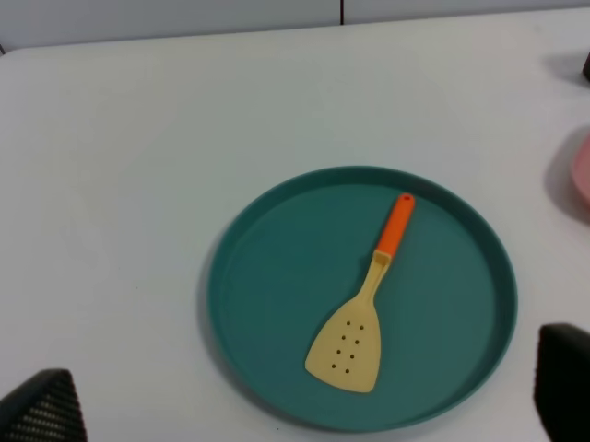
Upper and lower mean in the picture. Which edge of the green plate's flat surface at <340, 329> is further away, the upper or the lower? upper
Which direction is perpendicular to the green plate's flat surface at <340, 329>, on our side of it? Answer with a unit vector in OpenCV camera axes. [-0.05, -0.65, -0.76]
